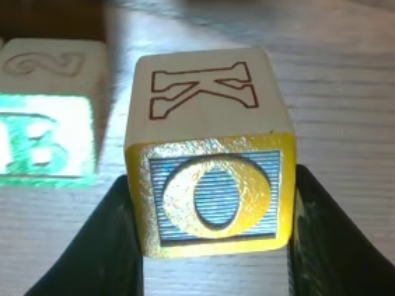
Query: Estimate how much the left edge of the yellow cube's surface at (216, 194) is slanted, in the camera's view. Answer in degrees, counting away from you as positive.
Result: -5
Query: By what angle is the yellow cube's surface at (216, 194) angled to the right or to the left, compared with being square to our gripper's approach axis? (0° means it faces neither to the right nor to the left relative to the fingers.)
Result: 3° to the right
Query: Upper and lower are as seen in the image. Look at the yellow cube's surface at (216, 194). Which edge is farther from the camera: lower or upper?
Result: the lower edge
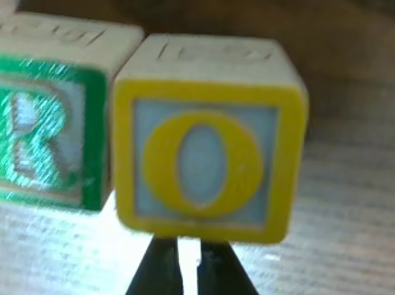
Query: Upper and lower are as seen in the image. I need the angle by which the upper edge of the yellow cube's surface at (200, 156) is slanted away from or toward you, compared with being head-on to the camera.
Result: 27° toward me
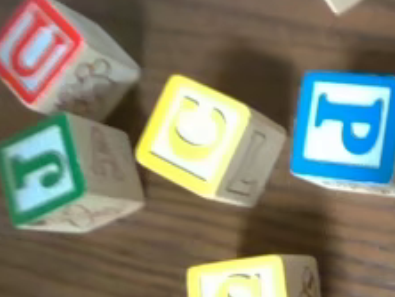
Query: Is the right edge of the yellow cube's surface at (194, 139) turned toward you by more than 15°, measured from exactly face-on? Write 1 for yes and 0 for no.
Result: 1
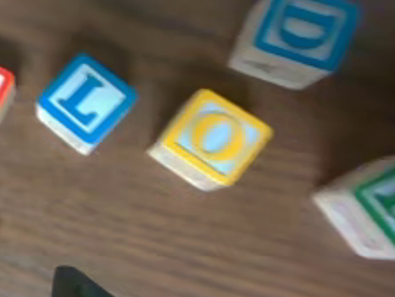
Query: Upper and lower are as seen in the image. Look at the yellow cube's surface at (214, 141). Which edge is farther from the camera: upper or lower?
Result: the upper edge
